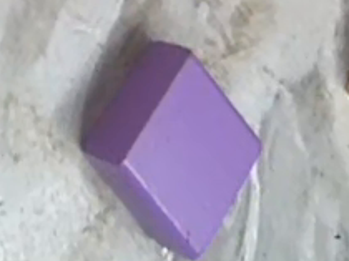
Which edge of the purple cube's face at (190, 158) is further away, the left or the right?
Right.
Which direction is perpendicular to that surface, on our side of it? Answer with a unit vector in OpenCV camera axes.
x=0.60, y=0.17, z=-0.78
